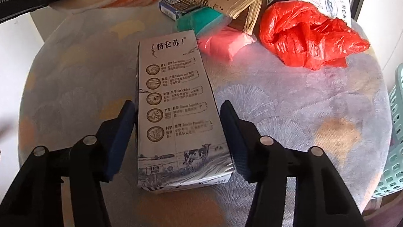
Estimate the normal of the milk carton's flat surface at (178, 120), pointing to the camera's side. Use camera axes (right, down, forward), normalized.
x=-0.02, y=-0.50, z=-0.87

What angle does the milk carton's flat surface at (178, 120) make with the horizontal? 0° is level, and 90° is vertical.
0 deg

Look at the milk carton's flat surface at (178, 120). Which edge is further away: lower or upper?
upper

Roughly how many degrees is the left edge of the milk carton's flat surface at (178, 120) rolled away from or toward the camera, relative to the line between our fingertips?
7 deg away

